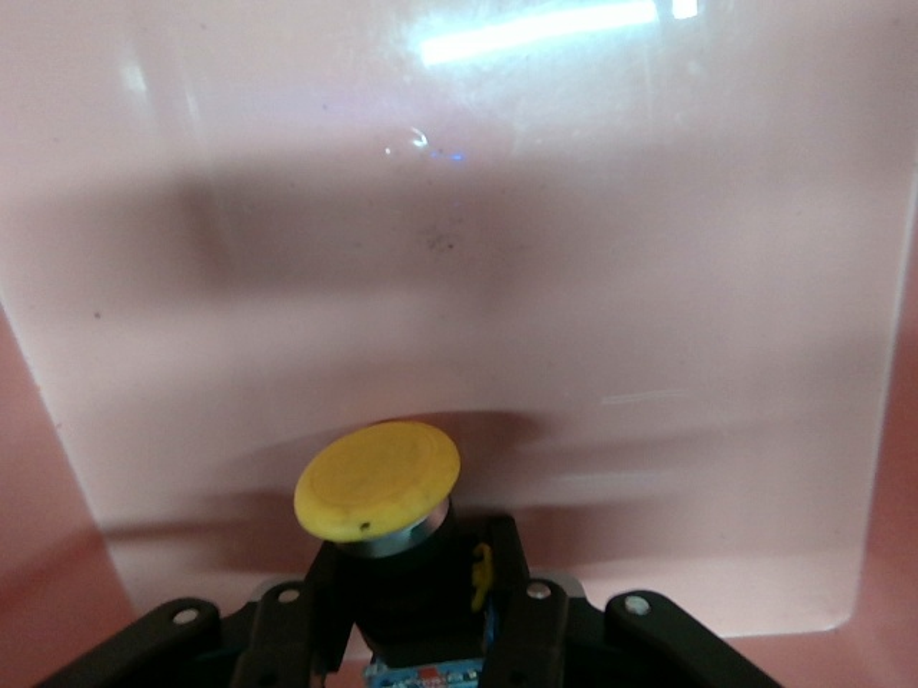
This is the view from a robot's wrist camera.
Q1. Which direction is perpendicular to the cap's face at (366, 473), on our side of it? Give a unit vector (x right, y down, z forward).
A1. x=-0.19, y=-0.83, z=-0.53

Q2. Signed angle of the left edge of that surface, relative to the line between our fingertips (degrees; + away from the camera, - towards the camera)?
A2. 10

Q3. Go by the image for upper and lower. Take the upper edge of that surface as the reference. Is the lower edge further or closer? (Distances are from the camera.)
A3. closer

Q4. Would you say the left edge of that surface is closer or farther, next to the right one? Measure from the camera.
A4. farther

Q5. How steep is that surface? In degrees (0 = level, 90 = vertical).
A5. 78 degrees

